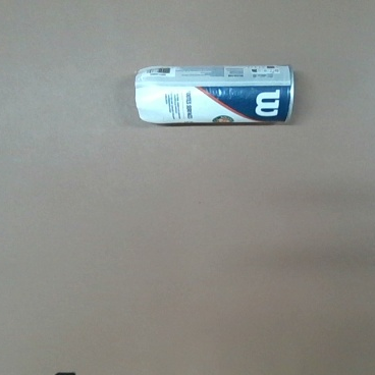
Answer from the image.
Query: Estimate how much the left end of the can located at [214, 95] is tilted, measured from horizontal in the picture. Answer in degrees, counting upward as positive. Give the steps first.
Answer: Ends: left [135, 97]; right [293, 93]
Result: -1
